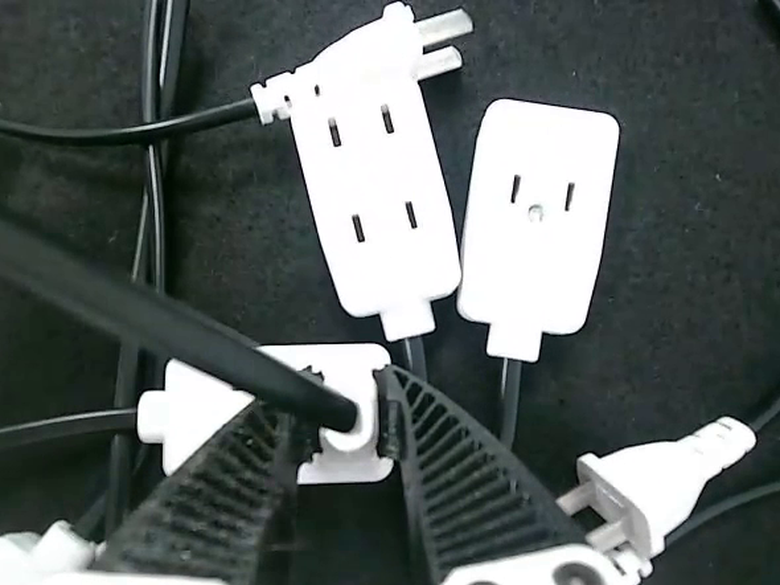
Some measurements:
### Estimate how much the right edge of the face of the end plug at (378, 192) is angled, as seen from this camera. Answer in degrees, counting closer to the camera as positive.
3

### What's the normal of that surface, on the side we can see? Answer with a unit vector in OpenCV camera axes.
[-0.03, -0.04, -1.00]

